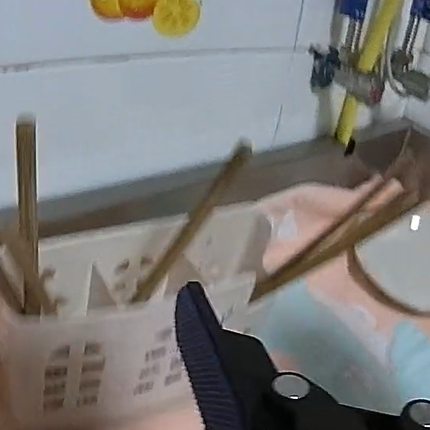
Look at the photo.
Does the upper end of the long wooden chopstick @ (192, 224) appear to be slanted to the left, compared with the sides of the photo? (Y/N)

N

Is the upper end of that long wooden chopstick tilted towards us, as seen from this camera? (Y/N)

Y

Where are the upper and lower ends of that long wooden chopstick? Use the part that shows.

(248, 142) and (134, 304)

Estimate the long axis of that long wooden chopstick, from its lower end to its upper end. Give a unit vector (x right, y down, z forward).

x=0.55, y=-0.76, z=-0.35

